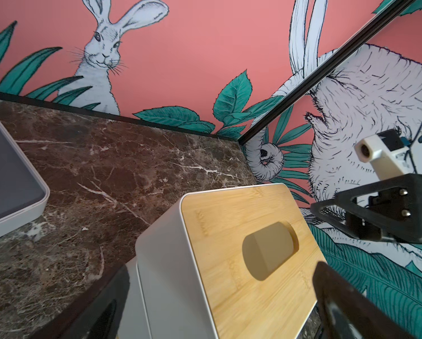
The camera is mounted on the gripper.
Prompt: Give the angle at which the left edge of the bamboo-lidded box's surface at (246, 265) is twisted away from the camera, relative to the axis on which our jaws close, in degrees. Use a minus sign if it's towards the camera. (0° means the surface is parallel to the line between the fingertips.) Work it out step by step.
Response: Normal (right, down, forward): (0.61, -0.51, -0.61)
Line between the fingertips: (1.00, 0.00, -0.04)
Result: -40

